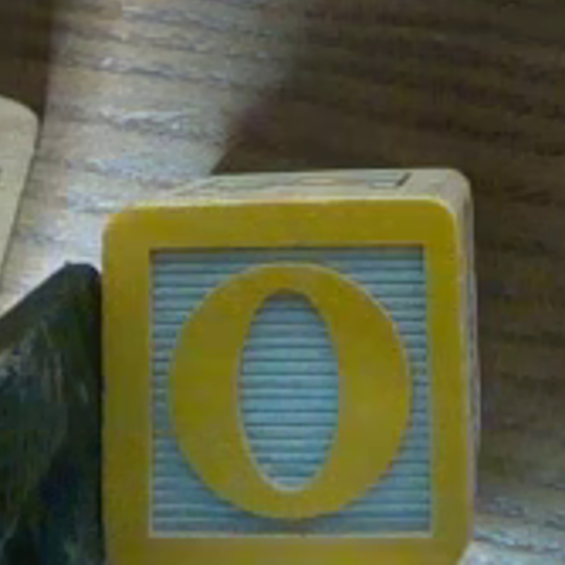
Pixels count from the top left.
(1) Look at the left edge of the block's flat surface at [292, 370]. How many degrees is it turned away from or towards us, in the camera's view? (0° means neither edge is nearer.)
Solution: away by 6°
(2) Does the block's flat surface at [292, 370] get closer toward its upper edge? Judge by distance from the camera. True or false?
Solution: true
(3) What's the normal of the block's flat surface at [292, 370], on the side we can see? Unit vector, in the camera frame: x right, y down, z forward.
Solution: [-0.12, 0.13, -0.98]
